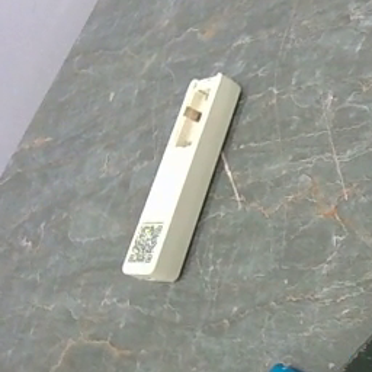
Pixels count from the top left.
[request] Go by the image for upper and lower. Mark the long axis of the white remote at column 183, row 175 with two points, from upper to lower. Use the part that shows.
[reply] column 218, row 73 and column 148, row 280
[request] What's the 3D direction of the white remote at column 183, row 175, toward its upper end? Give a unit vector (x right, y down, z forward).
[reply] (0.28, -0.90, 0.34)
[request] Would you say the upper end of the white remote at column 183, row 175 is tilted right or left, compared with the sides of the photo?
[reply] right
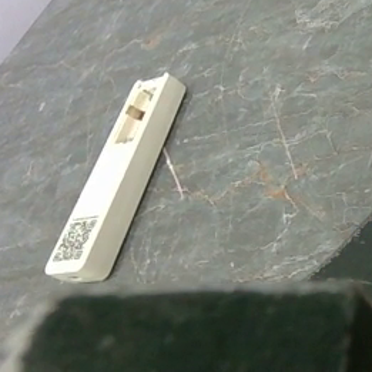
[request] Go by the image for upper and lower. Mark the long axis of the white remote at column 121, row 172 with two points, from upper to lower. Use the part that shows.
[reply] column 164, row 73 and column 73, row 282
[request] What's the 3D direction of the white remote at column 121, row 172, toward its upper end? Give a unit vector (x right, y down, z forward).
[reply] (0.26, -0.86, 0.44)
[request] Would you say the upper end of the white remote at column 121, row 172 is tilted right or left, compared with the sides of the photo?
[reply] right
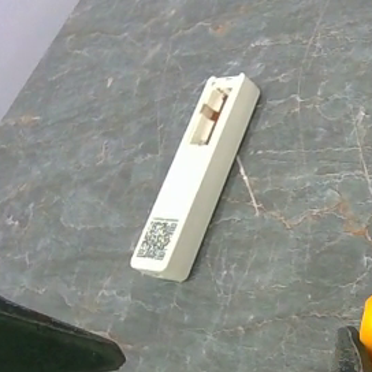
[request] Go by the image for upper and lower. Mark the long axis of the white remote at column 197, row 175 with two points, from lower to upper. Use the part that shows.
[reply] column 155, row 277 and column 240, row 72
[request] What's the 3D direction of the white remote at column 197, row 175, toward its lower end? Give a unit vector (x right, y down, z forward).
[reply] (-0.36, 0.87, -0.34)
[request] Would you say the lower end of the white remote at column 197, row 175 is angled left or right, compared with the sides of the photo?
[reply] left
